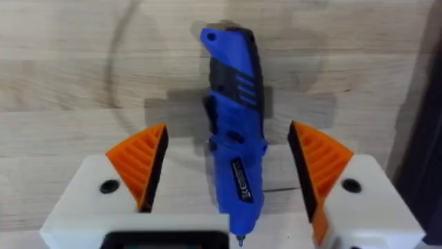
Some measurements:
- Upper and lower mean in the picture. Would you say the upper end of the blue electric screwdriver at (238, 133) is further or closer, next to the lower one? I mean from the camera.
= Closer
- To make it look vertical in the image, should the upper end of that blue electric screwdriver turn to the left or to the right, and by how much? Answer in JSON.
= {"turn": "right", "degrees": 2}
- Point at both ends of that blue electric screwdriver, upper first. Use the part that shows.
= (235, 26) and (241, 245)
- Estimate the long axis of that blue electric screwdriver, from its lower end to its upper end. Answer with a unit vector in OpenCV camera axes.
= (-0.04, -0.96, -0.28)
